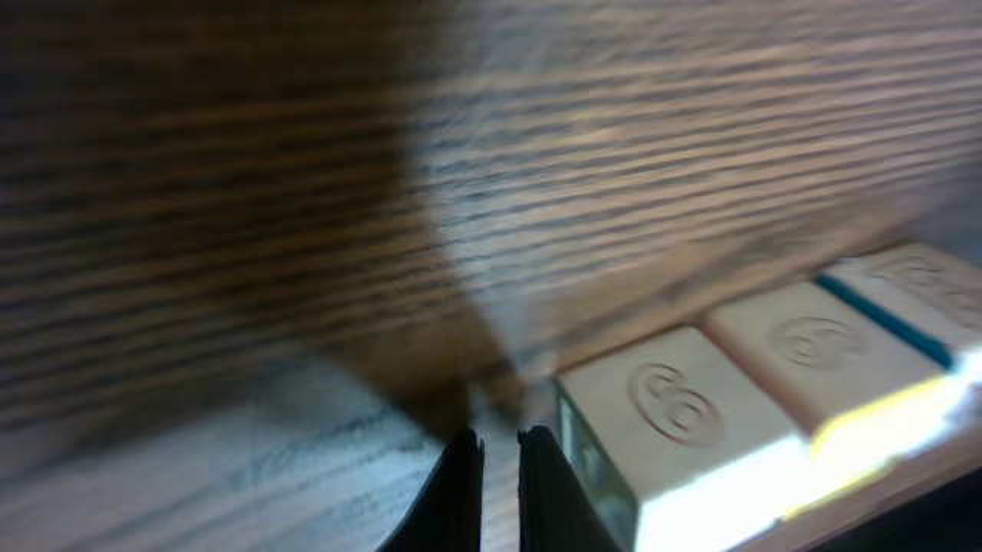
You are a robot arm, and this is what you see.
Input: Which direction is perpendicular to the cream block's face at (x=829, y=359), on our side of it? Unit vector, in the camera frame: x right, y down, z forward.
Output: (-0.08, -0.77, -0.63)
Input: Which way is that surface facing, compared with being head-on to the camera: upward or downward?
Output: up
